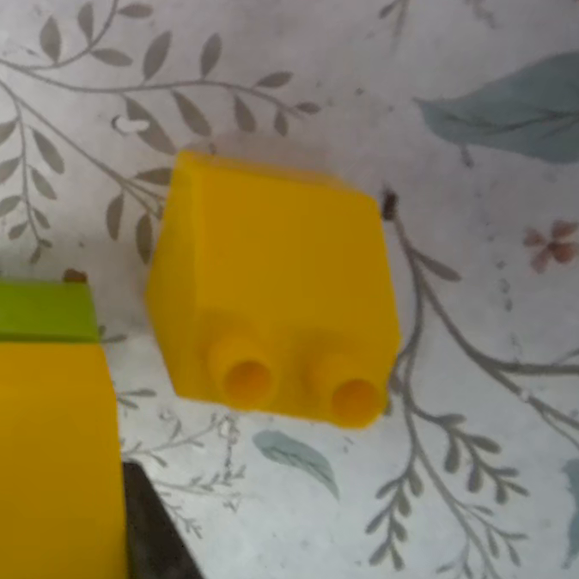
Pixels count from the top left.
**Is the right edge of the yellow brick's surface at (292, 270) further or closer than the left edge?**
Further

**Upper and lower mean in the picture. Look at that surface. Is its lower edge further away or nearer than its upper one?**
Nearer

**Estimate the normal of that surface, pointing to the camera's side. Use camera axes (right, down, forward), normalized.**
(0.48, -0.35, -0.81)

